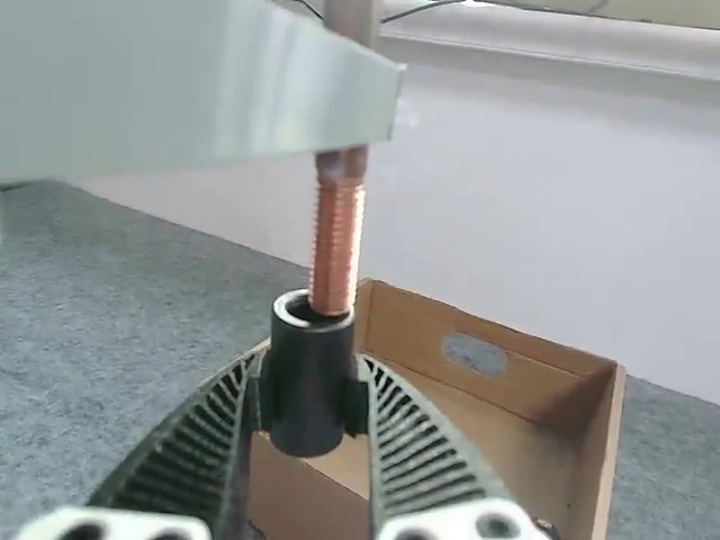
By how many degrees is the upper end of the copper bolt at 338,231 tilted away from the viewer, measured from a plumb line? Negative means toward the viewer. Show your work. Ends: upper 346,144; lower 331,315
Axis, lower to upper (right, down, forward): [0.10, -0.86, -0.50]
Up: [0.14, -0.91, -0.39]
Result: -7
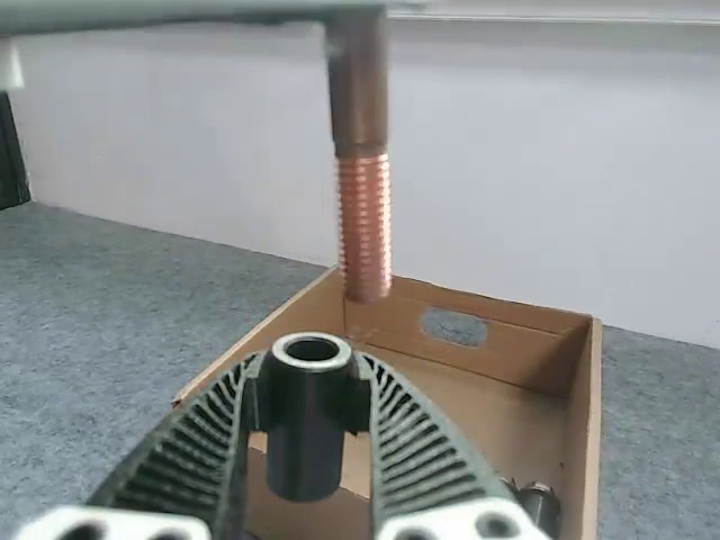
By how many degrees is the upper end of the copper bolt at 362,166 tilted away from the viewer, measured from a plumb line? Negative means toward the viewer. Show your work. Ends: upper 355,11; lower 367,303
Axis, lower to upper (right, down, forward): [-0.04, -0.94, -0.35]
Up: [0.04, -0.91, -0.41]
Result: 4
